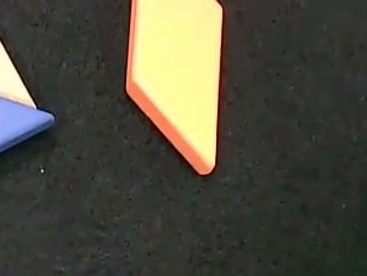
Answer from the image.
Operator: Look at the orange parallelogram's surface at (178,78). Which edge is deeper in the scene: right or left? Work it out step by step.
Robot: Normal (right, down, forward): (0.39, -0.32, -0.86)
Result: right
